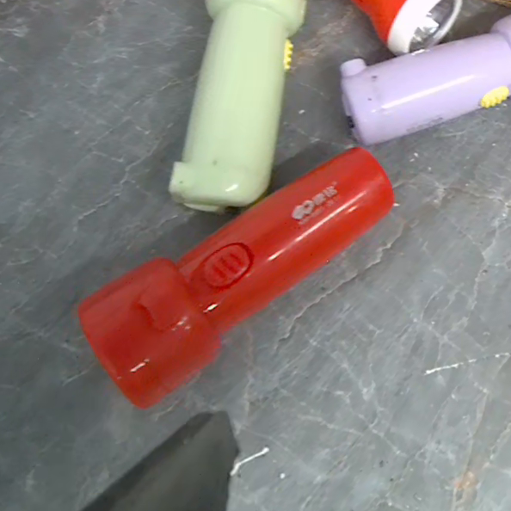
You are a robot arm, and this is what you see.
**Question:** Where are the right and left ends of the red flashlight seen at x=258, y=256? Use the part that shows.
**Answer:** x=383, y=170 and x=101, y=364

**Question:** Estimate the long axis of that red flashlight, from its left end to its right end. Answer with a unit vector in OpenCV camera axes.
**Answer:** x=0.83, y=-0.54, z=0.10

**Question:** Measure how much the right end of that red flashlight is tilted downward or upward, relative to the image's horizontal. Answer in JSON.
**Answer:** {"direction": "up", "degrees": 34}

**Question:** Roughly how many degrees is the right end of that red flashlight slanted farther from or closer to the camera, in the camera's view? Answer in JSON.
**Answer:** {"direction": "farther", "degrees": 6}

